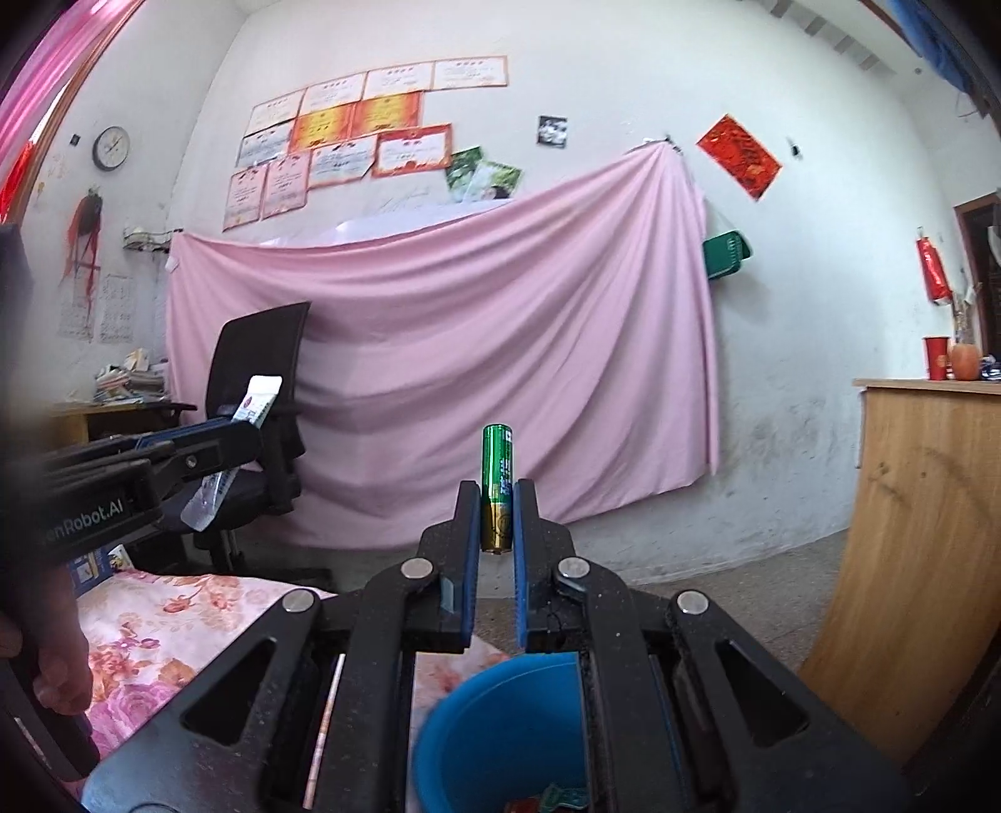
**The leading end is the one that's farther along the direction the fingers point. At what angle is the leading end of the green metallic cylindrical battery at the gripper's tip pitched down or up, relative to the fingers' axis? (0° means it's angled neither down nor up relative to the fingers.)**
40° up

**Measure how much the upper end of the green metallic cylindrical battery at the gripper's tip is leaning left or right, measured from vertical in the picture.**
3° right

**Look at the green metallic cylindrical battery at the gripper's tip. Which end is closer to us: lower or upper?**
the lower end

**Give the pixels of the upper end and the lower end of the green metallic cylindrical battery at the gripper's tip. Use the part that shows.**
(500, 424) and (494, 553)

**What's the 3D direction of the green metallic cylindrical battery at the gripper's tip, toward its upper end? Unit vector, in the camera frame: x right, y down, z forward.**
(0.04, -0.83, 0.56)

